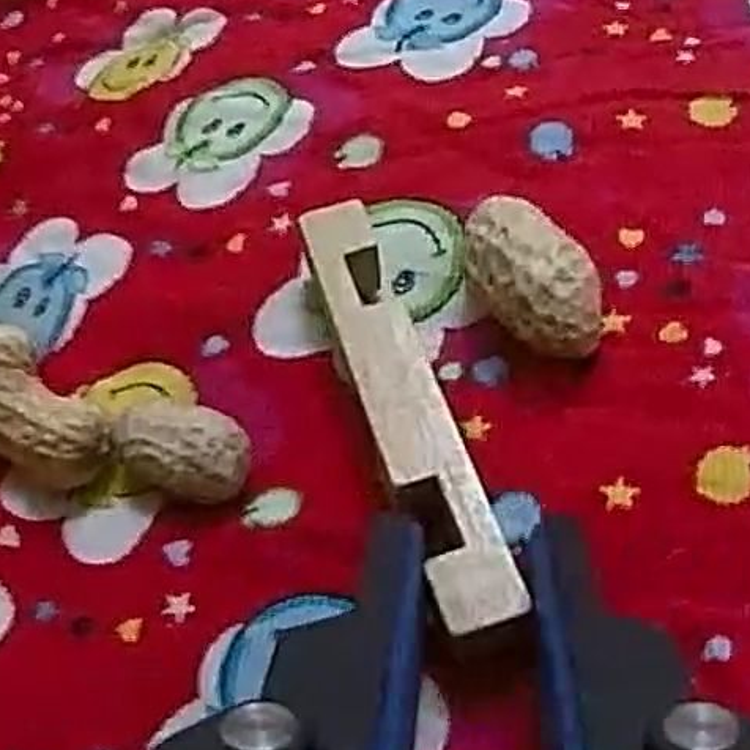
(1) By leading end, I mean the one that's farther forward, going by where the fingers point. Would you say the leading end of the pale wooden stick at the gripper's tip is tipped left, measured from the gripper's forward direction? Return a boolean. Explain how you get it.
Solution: Ends: upper (x=322, y=206); lower (x=504, y=626)
Axis, lower to upper (right, down, forward): x=-0.30, y=-0.73, z=0.62
Fingers: x=0.09, y=-0.33, z=0.94
Result: True
